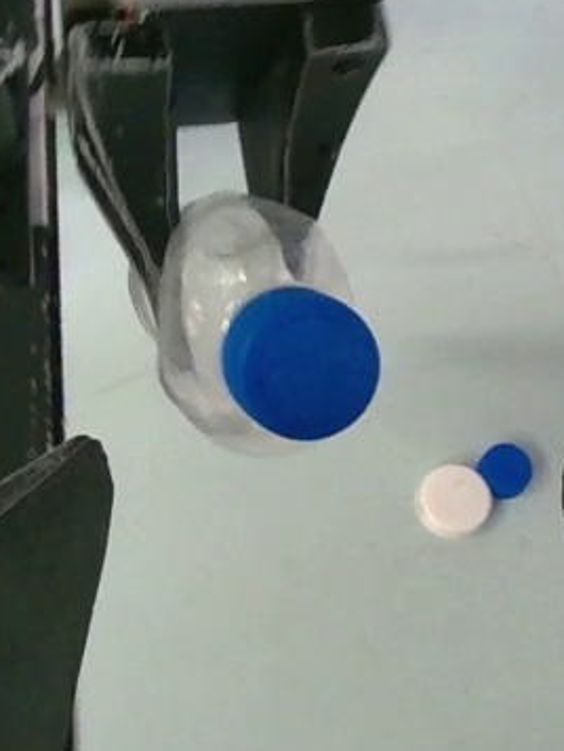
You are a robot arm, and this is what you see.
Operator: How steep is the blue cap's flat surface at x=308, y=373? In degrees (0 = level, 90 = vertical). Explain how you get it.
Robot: Normal (right, down, forward): x=0.14, y=0.05, z=-0.99
Up: x=0.08, y=-0.42, z=-0.91
Result: 28°
